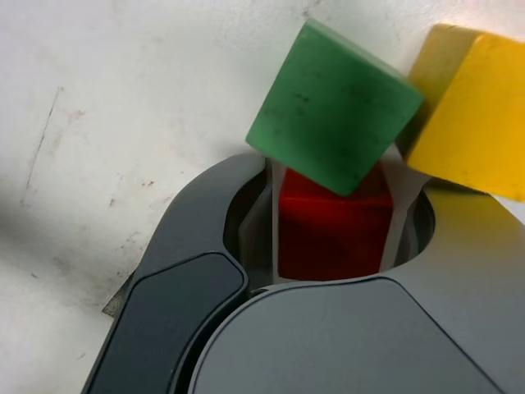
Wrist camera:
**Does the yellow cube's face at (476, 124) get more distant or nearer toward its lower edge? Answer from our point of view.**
More distant.

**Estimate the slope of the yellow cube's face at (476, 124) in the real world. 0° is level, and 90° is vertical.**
9°.

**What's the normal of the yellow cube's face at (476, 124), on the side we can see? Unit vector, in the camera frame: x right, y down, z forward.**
(-0.21, 0.38, -0.90)

